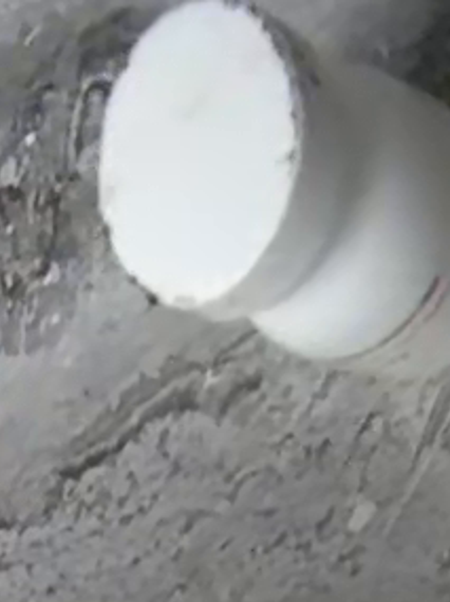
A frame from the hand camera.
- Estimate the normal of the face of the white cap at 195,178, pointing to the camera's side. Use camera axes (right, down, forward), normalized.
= [-0.51, -0.13, -0.85]
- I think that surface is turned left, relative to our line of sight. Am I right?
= yes
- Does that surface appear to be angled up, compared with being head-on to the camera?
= yes
